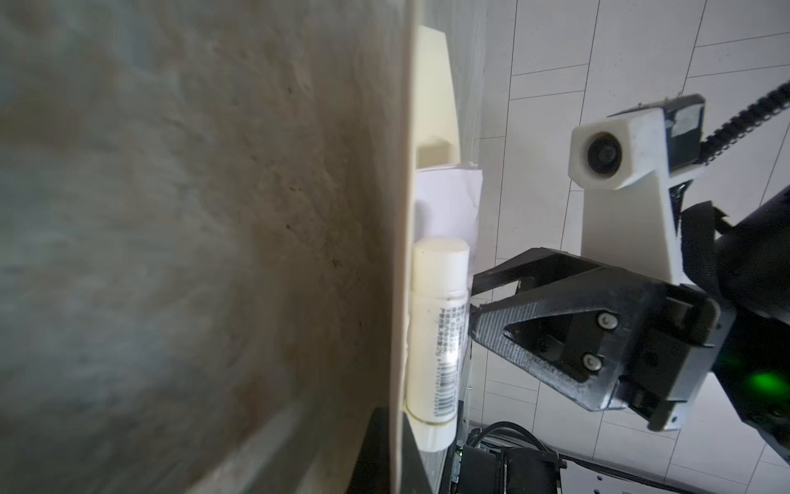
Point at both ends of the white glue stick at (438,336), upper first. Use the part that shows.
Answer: (450,237) and (423,450)
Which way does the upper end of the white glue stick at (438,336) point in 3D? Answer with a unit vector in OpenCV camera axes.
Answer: [0.09, -0.99, -0.14]
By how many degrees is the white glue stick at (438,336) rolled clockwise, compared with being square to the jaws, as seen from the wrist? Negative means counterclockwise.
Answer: 5
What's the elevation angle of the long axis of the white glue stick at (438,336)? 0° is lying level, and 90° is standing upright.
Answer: 3°
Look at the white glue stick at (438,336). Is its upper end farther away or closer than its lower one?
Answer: closer
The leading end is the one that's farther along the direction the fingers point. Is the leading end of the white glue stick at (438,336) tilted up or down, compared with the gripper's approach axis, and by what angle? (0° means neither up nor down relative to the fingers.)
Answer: up by 75°
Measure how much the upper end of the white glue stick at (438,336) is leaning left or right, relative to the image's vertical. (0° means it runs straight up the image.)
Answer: right by 7°
